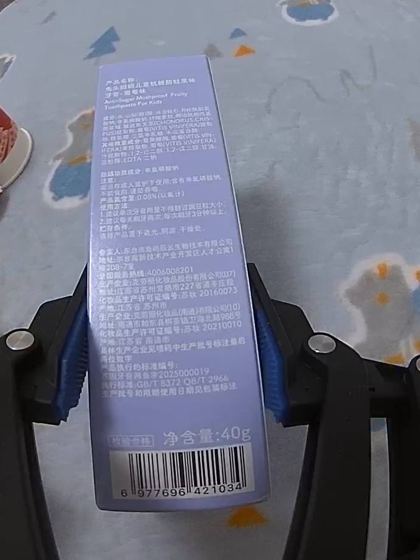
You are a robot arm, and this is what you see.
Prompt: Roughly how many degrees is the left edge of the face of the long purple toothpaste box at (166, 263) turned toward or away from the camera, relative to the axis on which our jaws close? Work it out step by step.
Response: Normal (right, down, forward): (0.02, -0.27, -0.96)
Line between the fingertips: (0.99, -0.01, 0.10)
Result: Away by 4°

